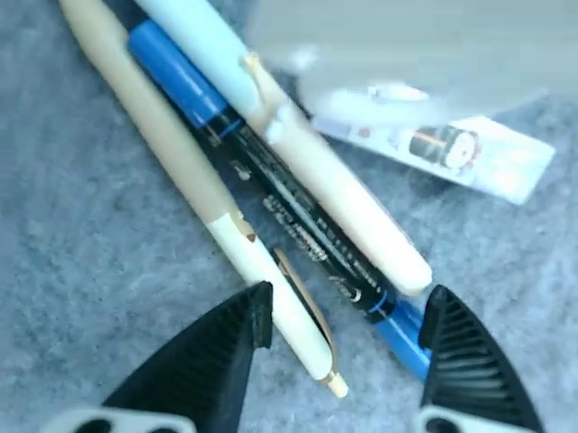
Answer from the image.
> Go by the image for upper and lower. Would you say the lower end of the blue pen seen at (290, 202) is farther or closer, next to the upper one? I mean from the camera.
Farther.
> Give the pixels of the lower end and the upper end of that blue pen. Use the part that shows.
(438, 366) and (134, 29)
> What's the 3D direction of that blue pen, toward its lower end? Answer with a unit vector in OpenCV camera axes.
x=0.65, y=0.71, z=0.28
